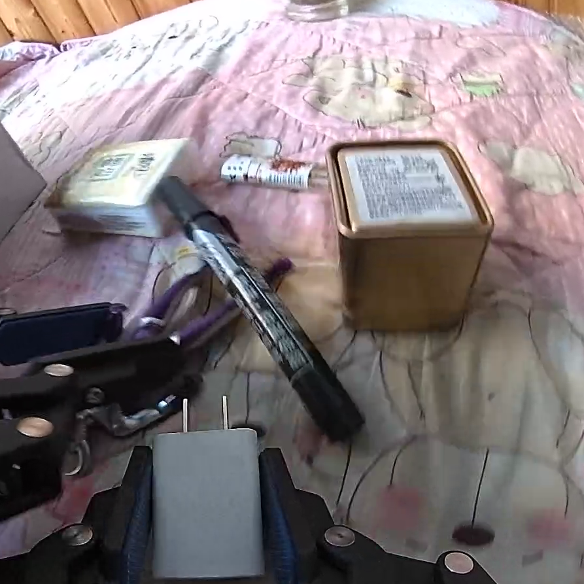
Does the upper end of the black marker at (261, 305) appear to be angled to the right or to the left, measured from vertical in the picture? Left.
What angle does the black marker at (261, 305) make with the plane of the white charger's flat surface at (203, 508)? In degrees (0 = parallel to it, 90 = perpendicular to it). 1°.
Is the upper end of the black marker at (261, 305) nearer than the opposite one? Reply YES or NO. NO
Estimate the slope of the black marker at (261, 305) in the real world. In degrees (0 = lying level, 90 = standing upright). 6°.
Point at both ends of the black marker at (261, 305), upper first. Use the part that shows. (164, 178) and (350, 437)
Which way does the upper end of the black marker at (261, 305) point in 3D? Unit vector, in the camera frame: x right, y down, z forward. (-0.55, -0.70, 0.46)
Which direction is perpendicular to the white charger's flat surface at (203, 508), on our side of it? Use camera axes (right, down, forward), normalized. (0.02, -0.55, -0.84)
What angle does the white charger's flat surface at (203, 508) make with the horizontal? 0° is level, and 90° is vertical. 9°.
